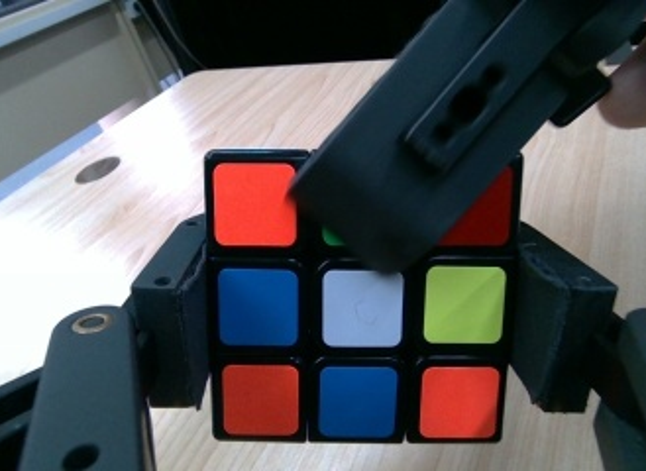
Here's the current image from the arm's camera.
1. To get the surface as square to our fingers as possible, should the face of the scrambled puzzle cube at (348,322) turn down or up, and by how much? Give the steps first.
Normal (right, down, forward): x=0.02, y=0.12, z=-0.99
Fingers: x=-0.04, y=-0.30, z=0.95
Result: Turn it down by 10 deg
